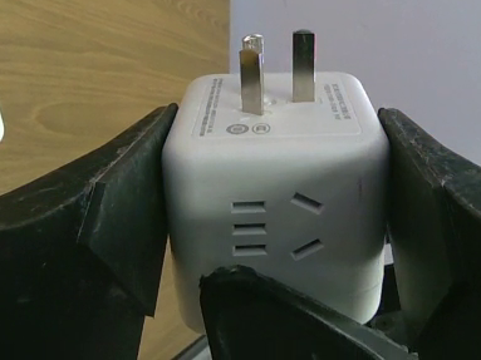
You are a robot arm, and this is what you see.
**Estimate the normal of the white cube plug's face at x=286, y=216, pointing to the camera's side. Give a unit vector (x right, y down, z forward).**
x=-0.07, y=0.47, z=-0.88

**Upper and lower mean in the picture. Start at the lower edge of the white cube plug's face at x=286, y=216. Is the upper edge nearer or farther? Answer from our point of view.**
Nearer

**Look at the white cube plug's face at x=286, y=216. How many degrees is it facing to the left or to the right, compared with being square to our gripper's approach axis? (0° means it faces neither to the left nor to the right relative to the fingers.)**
To the right by 3°

